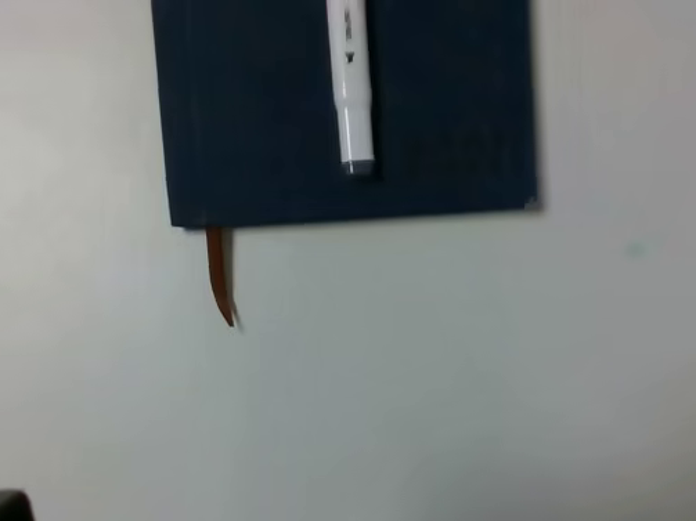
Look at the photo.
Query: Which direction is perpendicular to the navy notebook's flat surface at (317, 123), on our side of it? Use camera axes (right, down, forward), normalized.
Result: (0.01, -0.04, -1.00)
